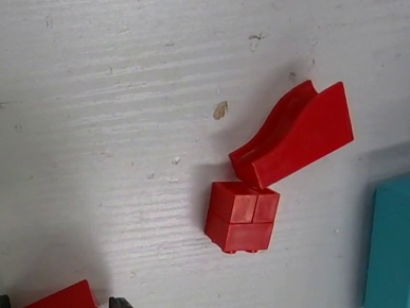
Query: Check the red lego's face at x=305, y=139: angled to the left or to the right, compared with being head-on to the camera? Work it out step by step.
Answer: Normal (right, down, forward): [0.32, 0.14, -0.94]
Result: right
